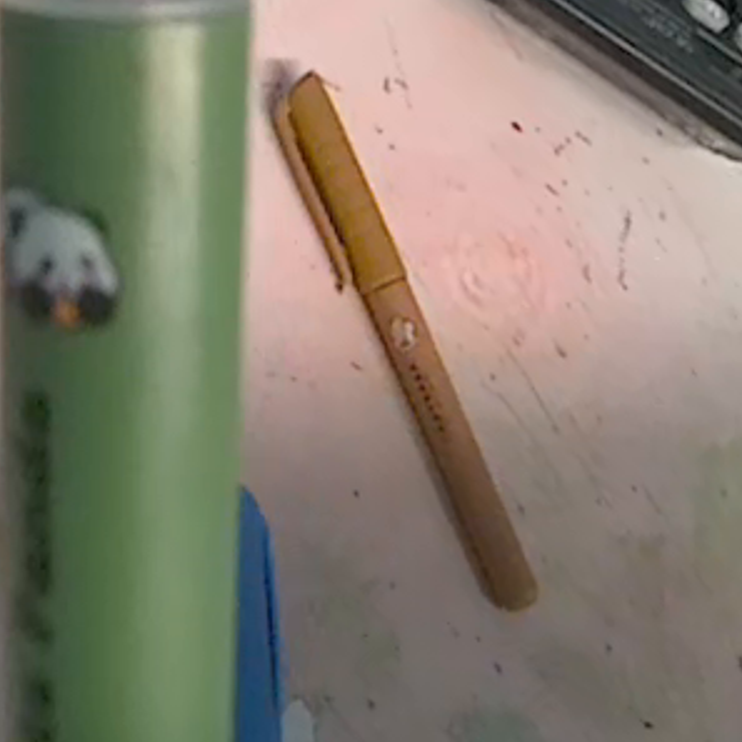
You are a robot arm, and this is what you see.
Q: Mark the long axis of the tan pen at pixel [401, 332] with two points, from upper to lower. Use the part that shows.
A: [288, 78] and [523, 608]
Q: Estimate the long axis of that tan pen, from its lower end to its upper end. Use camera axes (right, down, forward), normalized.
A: x=-0.42, y=-0.91, z=0.04
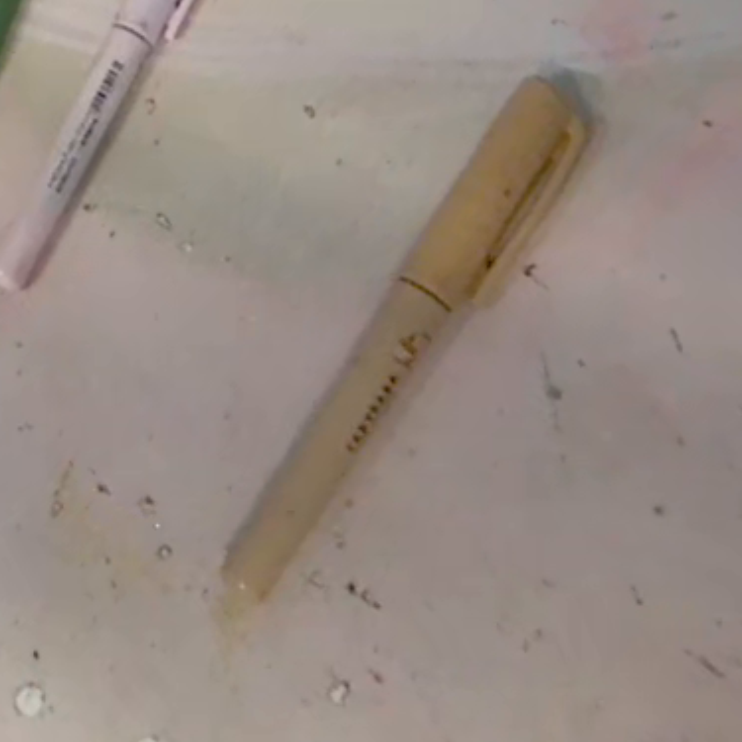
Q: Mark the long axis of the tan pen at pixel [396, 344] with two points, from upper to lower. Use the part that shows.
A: [574, 83] and [221, 600]
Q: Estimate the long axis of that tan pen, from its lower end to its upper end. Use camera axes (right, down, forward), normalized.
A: x=0.58, y=-0.81, z=0.09
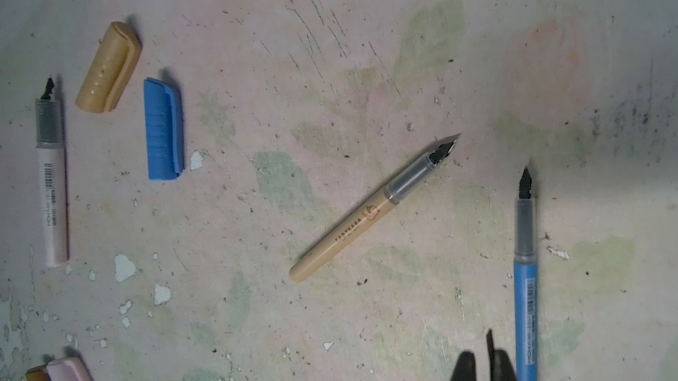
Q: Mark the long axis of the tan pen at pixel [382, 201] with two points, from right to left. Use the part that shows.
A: [459, 135] and [291, 279]
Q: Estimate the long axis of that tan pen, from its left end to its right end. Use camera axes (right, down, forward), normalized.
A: x=0.63, y=-0.57, z=-0.52
